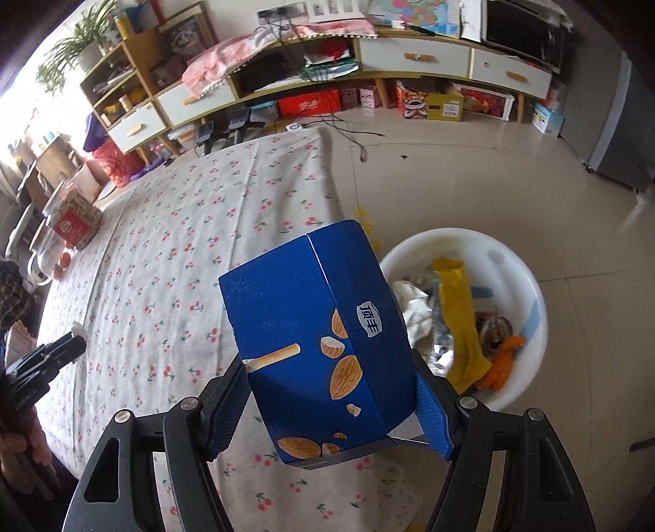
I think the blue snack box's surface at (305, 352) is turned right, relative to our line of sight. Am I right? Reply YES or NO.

NO

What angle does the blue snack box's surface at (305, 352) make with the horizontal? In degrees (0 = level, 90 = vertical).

17°.

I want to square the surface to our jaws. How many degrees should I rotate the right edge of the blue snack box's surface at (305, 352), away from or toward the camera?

Turn it away from the camera by 12°.

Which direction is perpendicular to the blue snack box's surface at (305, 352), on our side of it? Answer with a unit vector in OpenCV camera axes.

x=-0.22, y=-0.22, z=-0.95

